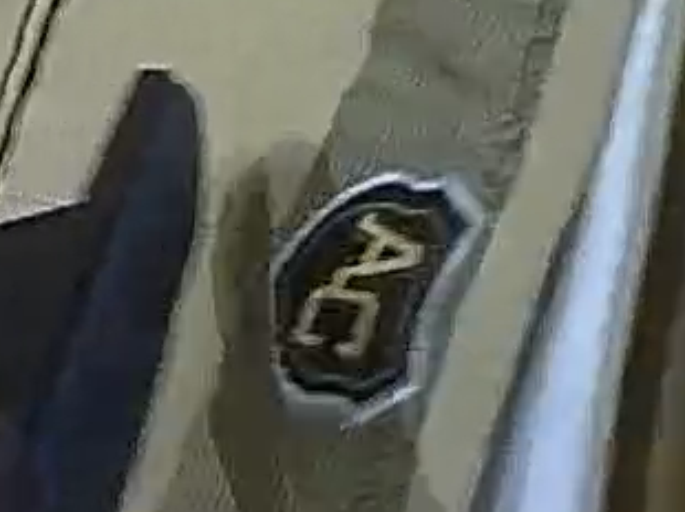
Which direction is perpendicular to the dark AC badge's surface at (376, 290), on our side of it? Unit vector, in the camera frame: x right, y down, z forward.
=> [-0.66, -0.36, -0.66]
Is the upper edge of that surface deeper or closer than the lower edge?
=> deeper
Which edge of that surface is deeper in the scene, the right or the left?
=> the left edge
